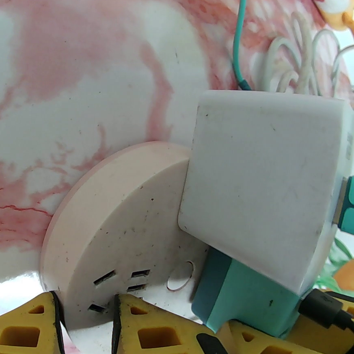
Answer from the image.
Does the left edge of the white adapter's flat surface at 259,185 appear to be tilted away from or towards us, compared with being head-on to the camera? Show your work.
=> Normal (right, down, forward): x=-0.68, y=0.06, z=-0.73
Result: away
